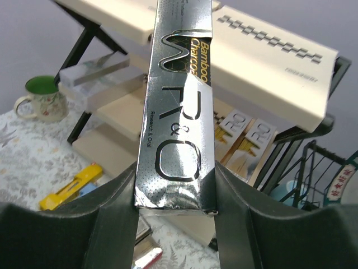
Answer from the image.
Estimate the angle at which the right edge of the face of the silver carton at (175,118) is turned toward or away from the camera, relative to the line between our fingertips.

6 deg away

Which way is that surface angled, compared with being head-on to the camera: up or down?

up

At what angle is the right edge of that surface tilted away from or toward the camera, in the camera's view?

6 deg away

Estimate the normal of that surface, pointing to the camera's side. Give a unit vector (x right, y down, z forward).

[0.10, -0.43, -0.90]

